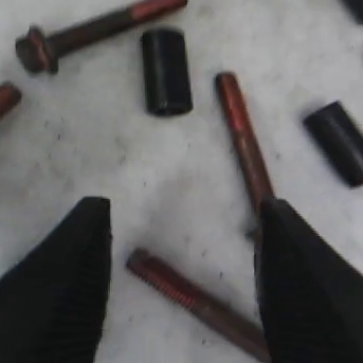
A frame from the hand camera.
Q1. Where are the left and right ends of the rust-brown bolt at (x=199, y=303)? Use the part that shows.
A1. (x=131, y=256) and (x=273, y=354)

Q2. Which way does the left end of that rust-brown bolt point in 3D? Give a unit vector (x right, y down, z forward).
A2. (-0.83, -0.55, -0.06)

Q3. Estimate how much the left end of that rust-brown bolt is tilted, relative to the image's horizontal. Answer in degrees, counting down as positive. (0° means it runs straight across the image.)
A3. -35

